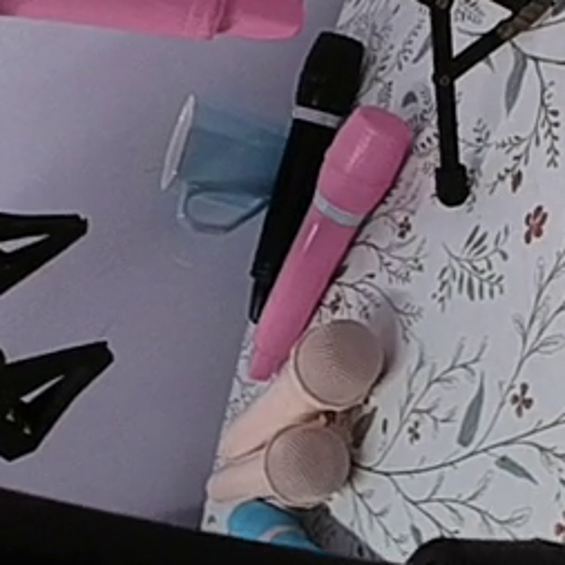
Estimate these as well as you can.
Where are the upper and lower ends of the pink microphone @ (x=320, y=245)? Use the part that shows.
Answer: (x=389, y=113) and (x=256, y=379)
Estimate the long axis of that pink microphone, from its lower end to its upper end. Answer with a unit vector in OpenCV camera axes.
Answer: (0.32, -0.70, -0.64)
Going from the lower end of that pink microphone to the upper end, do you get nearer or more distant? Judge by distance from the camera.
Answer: Nearer.
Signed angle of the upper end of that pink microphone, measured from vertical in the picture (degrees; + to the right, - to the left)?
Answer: 27
